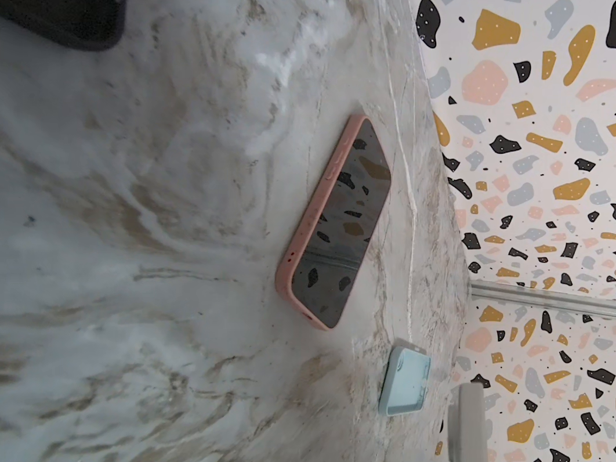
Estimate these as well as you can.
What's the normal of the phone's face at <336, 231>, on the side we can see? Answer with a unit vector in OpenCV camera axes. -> [0.81, 0.09, -0.58]
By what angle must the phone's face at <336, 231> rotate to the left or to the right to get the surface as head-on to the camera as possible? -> turn it 58 deg left
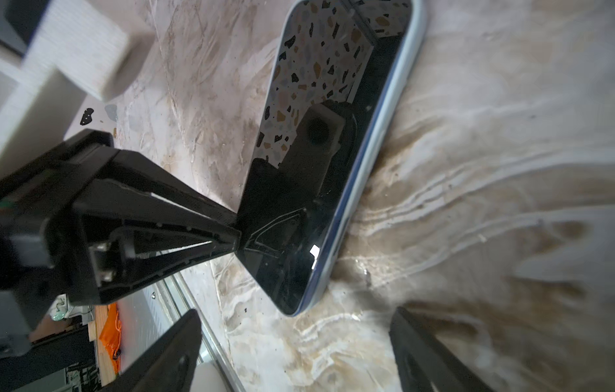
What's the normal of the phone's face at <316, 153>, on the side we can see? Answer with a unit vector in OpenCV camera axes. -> [-0.62, 0.01, -0.78]
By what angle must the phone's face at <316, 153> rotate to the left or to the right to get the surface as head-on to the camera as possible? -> turn it 37 deg right
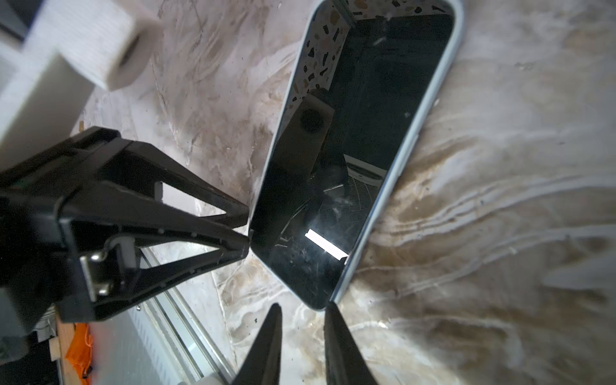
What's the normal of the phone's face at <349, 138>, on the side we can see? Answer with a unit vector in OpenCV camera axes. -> [-0.52, 0.02, -0.85]
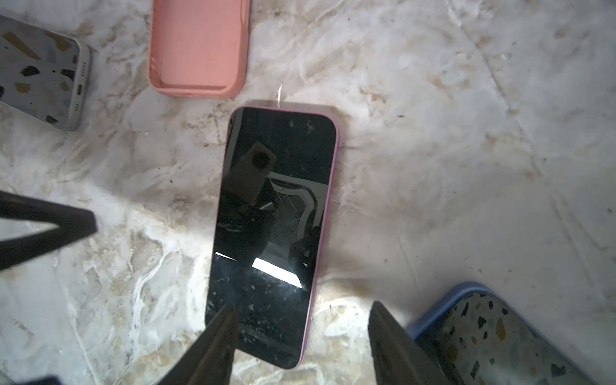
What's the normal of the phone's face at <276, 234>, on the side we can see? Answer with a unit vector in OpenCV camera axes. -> [-0.25, 0.07, -0.97]
